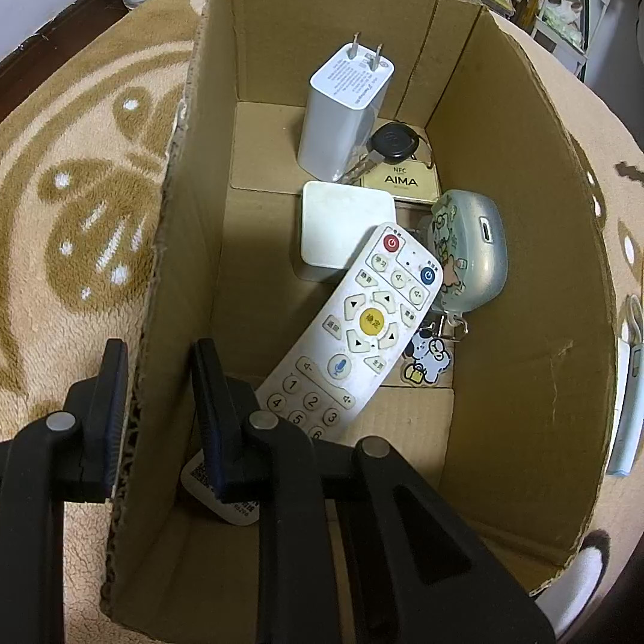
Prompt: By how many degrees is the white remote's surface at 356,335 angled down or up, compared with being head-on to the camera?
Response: 0 deg

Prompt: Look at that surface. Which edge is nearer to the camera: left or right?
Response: the left edge

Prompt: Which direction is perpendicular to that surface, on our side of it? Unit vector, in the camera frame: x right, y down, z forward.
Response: (0.23, -0.04, -0.97)

